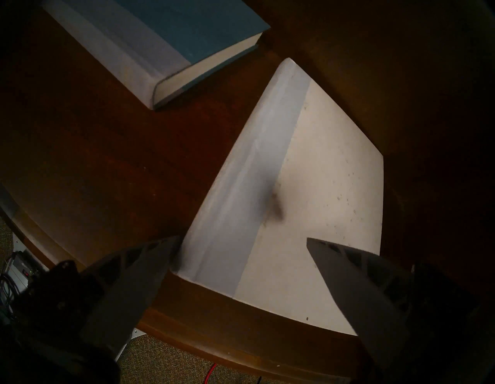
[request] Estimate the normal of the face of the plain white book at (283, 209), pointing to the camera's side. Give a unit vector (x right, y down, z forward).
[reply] x=0.49, y=-0.21, z=-0.84
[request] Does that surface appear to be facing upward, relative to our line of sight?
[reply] yes
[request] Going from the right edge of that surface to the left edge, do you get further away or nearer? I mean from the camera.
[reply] nearer
